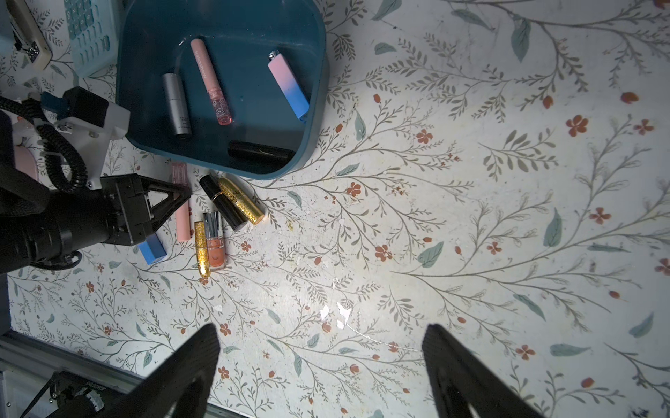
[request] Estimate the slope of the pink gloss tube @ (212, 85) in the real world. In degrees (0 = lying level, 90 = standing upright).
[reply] 3°
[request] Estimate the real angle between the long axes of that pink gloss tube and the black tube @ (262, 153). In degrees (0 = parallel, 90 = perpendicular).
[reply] 60°
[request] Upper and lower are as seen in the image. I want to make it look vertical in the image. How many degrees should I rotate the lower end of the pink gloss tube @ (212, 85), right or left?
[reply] turn it left by 21°
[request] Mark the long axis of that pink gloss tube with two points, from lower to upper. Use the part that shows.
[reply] (227, 125) and (195, 38)
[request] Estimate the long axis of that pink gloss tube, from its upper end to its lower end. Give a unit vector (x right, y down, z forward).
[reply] x=0.36, y=0.93, z=0.07
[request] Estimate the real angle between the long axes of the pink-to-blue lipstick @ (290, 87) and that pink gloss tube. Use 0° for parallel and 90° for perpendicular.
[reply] 9°
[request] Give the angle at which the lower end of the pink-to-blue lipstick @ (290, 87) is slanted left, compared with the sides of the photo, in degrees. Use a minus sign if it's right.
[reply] -29
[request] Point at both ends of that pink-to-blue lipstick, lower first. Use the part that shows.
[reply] (307, 119) and (271, 52)
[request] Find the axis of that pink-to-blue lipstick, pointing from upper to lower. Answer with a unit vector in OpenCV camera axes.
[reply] x=0.50, y=0.86, z=0.08
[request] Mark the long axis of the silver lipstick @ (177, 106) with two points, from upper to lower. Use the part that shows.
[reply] (170, 73) and (184, 137)
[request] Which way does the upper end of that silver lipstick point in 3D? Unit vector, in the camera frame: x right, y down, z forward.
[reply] x=-0.21, y=-0.98, z=-0.06
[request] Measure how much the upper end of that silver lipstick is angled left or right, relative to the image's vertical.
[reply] left by 12°
